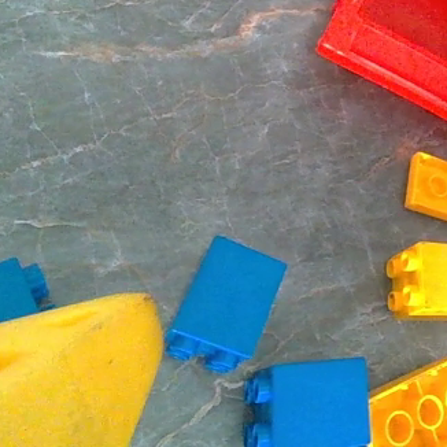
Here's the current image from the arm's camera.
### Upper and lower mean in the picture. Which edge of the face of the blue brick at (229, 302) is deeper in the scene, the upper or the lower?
upper

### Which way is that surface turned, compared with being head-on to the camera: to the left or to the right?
right

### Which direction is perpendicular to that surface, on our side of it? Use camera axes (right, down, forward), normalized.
x=0.17, y=-0.29, z=-0.94

